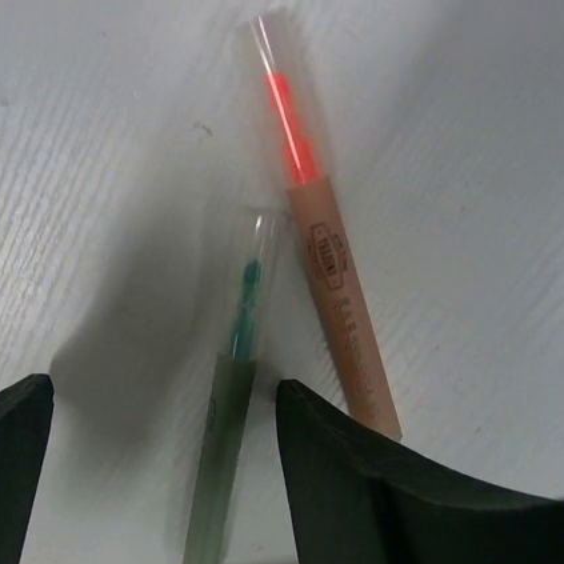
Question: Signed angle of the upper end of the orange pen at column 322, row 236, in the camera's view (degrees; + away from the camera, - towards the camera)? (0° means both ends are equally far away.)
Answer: -11

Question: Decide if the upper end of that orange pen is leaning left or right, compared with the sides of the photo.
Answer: Left.

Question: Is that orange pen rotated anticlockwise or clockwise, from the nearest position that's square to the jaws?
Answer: Anticlockwise.

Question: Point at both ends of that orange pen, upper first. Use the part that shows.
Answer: column 257, row 17 and column 381, row 442

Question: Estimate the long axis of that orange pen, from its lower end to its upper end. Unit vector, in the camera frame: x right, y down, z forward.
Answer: [-0.30, -0.93, -0.22]

